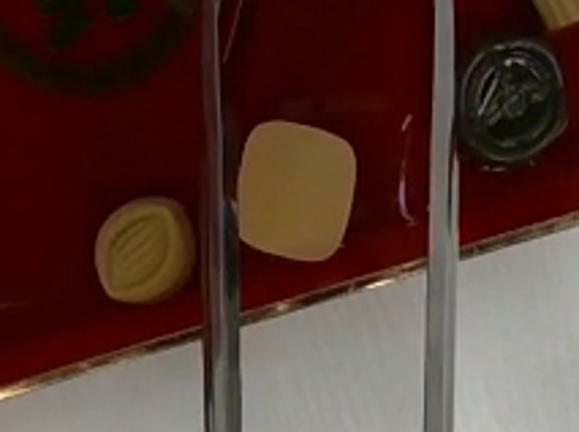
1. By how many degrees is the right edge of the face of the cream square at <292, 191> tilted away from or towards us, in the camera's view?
2° towards us
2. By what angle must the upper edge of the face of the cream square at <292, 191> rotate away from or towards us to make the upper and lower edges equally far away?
turn it 1° away from us
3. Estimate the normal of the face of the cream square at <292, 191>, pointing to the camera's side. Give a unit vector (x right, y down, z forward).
x=-0.05, y=0.04, z=-1.00
